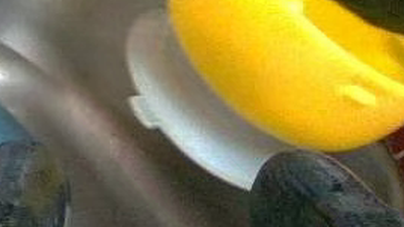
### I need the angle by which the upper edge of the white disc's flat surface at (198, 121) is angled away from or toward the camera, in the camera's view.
Away from the camera by 8 degrees

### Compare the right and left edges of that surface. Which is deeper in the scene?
The right edge

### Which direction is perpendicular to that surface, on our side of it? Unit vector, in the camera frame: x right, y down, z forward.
x=0.23, y=-0.15, z=-0.96

